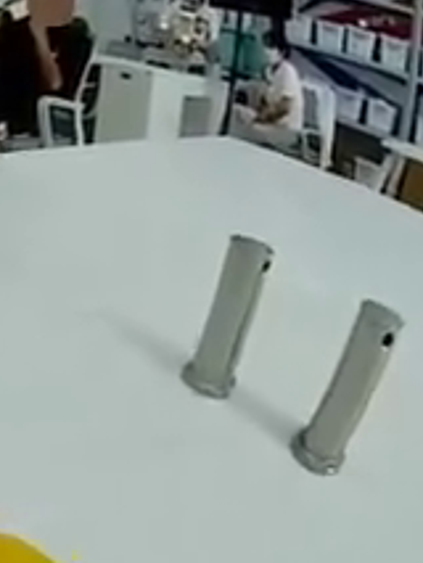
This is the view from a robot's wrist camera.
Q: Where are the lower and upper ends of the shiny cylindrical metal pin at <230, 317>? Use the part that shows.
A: <203, 393> and <253, 239>
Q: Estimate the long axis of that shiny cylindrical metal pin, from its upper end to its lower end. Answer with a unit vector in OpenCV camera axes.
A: (-0.28, 0.91, 0.32)
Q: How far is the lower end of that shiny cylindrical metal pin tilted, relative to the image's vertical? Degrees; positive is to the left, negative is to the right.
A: 18
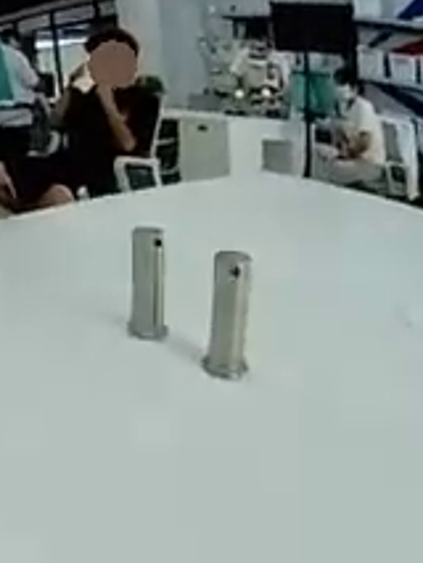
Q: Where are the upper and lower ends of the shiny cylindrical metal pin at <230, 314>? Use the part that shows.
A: <233, 251> and <223, 377>
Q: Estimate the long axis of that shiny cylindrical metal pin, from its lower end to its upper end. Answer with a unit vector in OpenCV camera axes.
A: (0.07, -0.96, -0.29)
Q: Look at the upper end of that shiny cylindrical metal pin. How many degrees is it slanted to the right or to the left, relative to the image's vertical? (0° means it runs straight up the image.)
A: to the right by 4 degrees
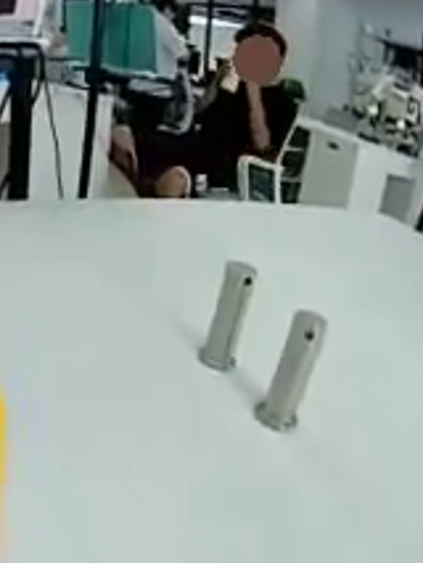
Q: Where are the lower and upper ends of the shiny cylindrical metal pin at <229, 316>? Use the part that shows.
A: <212, 368> and <244, 263>
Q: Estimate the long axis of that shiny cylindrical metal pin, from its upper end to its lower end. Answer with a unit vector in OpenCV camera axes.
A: (-0.26, 0.91, 0.31)
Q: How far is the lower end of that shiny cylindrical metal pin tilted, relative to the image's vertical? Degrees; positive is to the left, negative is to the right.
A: 17
